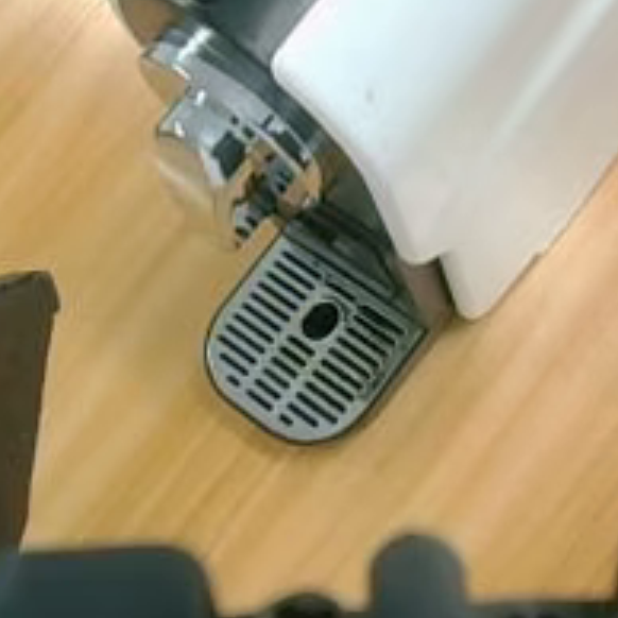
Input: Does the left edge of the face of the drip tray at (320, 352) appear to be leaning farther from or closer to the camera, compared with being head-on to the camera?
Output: farther from the camera
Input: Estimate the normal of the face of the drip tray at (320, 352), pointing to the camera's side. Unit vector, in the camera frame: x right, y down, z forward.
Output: x=-0.24, y=-0.29, z=-0.93
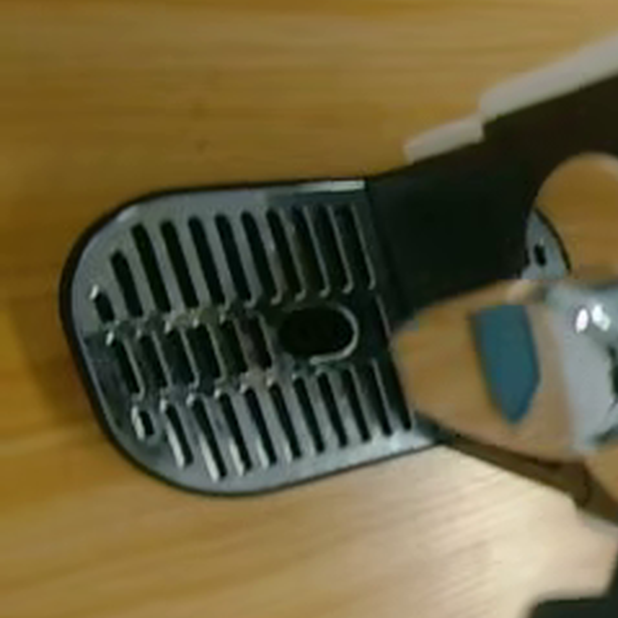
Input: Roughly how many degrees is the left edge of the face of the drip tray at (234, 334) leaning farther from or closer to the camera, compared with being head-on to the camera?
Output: 9° closer to the camera
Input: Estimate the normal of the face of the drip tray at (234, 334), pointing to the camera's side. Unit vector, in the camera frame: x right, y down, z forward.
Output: x=0.23, y=0.03, z=-0.97
